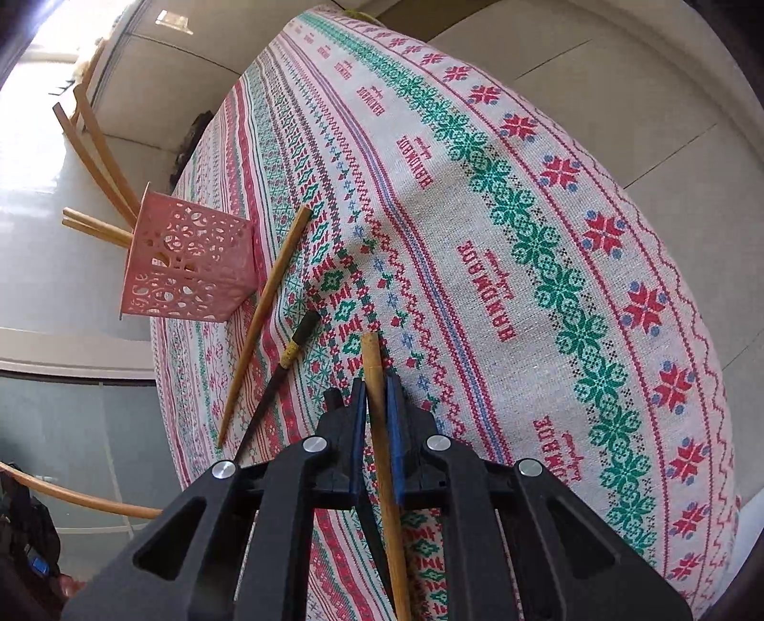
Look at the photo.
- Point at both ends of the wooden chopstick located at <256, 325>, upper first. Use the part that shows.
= <307, 207> and <218, 448>
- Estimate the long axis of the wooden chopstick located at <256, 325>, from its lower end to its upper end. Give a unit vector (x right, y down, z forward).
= (0.48, -0.83, -0.28)
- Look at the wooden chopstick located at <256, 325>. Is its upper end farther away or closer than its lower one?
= closer
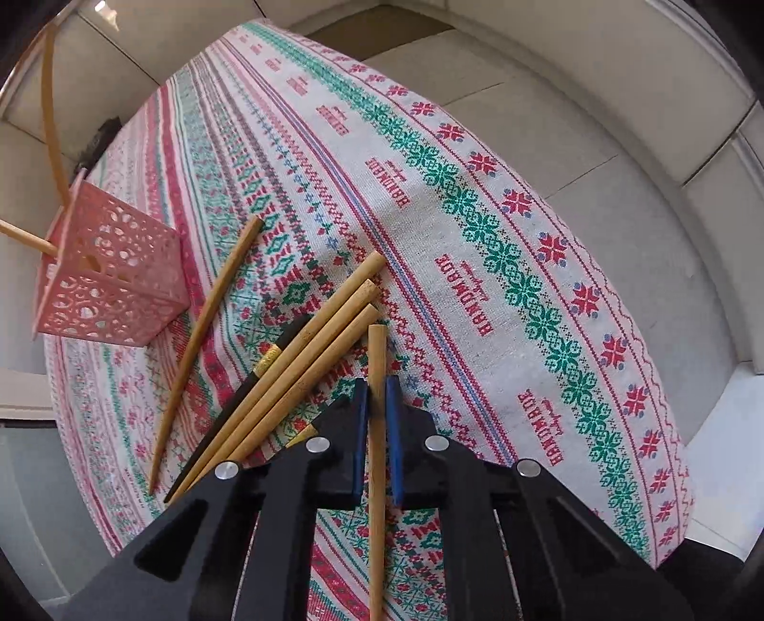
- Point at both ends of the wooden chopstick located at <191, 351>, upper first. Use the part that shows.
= <259, 218> and <150, 493>
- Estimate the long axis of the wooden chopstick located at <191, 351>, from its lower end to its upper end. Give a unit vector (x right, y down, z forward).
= (0.50, -0.86, 0.04)
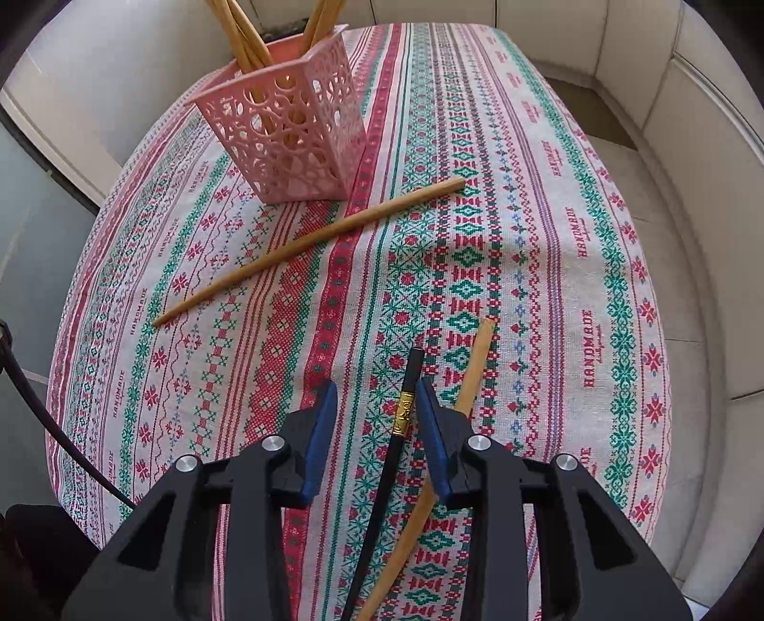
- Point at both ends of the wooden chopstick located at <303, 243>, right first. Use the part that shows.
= <465, 182> and <153, 325>
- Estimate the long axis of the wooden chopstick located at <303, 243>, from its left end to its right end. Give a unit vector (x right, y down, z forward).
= (0.93, -0.38, -0.01)
